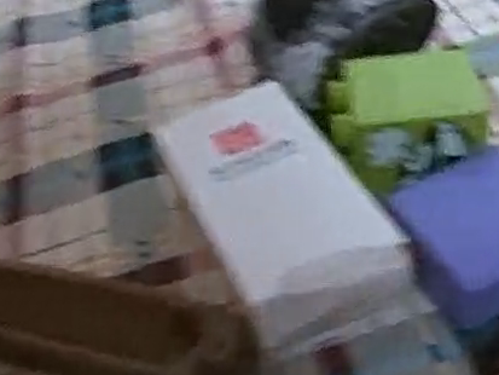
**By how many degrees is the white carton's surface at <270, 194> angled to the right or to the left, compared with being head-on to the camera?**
11° to the left.

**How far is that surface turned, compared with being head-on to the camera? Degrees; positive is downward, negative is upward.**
-45

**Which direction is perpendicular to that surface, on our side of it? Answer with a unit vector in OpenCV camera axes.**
(-0.15, -0.71, -0.69)

